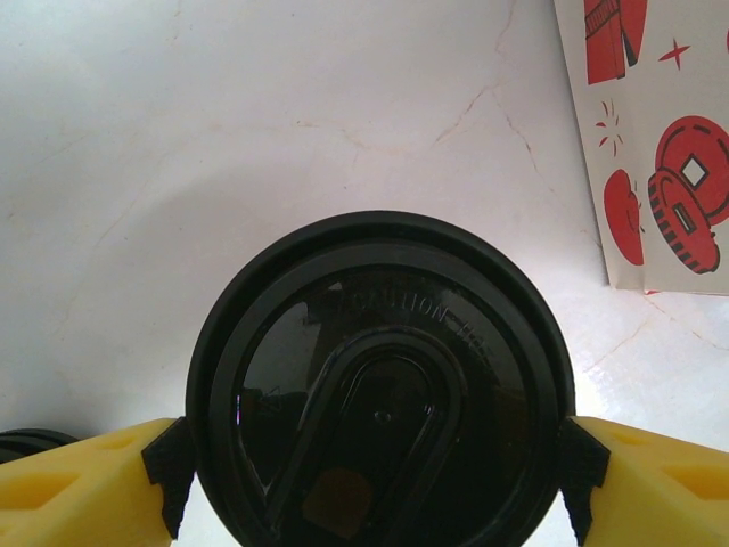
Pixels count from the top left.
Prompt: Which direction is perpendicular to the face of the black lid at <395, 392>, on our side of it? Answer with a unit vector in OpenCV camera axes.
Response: [-0.07, -0.04, -1.00]

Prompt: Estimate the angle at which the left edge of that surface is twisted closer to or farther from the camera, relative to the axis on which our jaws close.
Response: 3° farther

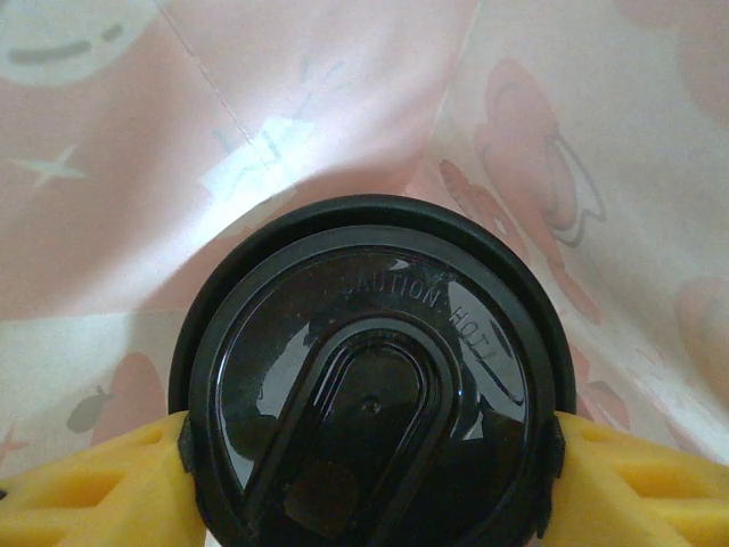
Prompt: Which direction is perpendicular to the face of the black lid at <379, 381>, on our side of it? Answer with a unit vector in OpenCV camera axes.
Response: [0.02, -0.17, -0.99]

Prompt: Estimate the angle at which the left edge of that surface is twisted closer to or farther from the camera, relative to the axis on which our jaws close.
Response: 2° closer

